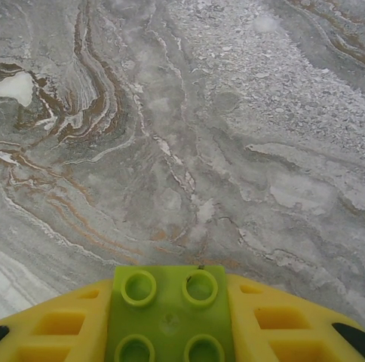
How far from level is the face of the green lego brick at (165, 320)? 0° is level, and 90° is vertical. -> 12°
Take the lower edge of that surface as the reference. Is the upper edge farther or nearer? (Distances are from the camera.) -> farther
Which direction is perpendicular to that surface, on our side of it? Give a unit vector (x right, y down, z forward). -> [0.01, -0.58, -0.81]
